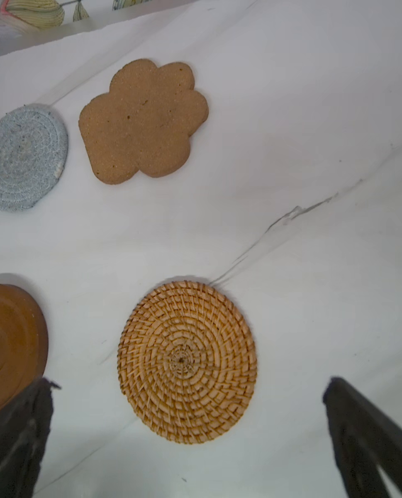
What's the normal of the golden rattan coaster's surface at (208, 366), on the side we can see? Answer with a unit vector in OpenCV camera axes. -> [-0.16, -0.15, -0.98]
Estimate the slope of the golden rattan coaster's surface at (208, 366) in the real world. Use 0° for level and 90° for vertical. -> 2 degrees
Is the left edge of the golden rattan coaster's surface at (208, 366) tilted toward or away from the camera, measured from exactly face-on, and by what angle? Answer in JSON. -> {"direction": "away", "degrees": 8}
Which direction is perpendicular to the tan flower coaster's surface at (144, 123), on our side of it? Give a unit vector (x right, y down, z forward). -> [-0.17, -0.17, -0.97]
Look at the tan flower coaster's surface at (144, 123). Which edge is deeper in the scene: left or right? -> left
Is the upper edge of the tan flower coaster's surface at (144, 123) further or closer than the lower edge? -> further
